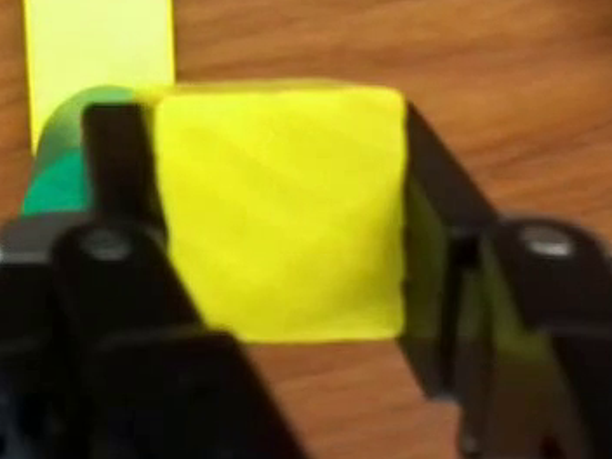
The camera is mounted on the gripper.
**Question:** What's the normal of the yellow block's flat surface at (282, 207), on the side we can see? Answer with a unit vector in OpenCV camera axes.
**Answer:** [0.21, 0.18, -0.96]

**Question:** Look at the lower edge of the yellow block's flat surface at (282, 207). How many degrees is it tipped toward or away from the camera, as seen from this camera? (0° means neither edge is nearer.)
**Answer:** 10 degrees away from the camera

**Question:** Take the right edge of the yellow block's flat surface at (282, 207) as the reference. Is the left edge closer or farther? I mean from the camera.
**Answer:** closer

